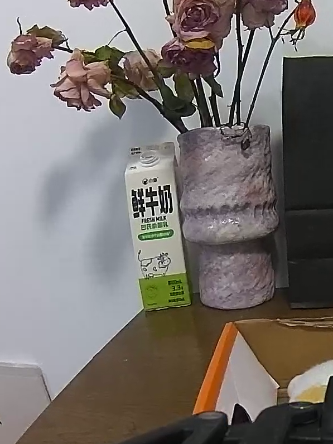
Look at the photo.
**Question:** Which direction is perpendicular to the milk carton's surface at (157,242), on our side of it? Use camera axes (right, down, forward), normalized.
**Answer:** (-0.14, 0.11, -0.98)

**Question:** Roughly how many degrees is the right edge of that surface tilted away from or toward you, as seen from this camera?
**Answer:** 9° toward

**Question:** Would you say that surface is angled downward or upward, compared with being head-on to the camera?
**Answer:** Down

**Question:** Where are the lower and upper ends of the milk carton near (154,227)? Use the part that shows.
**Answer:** (170,308) and (143,145)

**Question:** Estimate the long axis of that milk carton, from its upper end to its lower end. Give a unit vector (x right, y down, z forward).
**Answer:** (0.18, 0.98, 0.08)

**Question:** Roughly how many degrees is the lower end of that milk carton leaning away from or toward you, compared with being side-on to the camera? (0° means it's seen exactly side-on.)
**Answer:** 5° away

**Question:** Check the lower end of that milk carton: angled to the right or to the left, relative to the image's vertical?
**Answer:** Right

